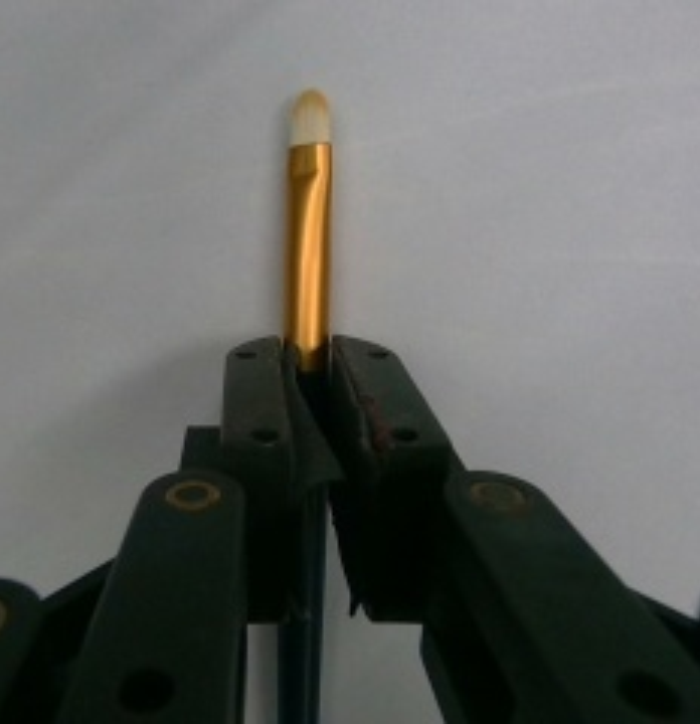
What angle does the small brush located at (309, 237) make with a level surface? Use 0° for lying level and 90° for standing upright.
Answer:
1 deg
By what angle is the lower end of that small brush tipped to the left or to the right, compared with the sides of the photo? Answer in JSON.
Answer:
{"direction": "none", "degrees": 0}
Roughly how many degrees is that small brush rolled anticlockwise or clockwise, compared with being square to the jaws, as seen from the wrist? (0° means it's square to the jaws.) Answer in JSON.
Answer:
{"direction": "none", "degrees": 0}
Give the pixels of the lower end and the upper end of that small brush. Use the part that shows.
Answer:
(308, 372) and (309, 91)
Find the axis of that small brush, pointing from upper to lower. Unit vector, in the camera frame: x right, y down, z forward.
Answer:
x=-0.01, y=1.00, z=0.06
